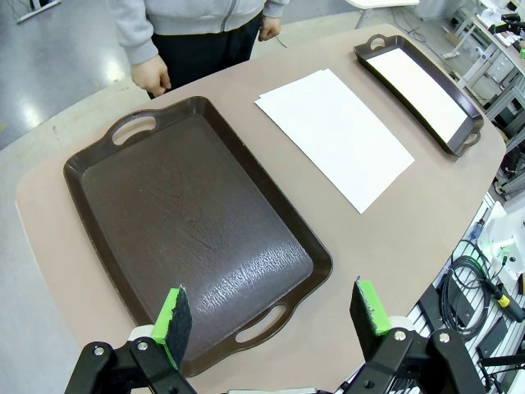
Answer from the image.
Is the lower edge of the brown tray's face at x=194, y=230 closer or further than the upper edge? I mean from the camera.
Closer.
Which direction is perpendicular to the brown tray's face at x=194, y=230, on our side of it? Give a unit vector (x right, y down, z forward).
[0.19, -0.40, -0.90]
